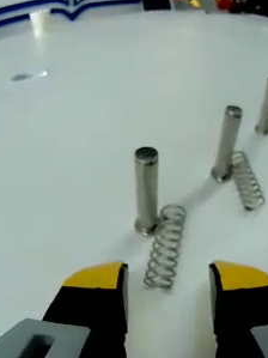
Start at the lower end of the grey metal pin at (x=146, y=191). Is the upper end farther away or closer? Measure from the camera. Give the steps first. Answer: Ends: upper (x=146, y=147); lower (x=148, y=235)
Axis, lower to upper (right, down, forward): (-0.04, -0.74, -0.67)
Result: Closer.
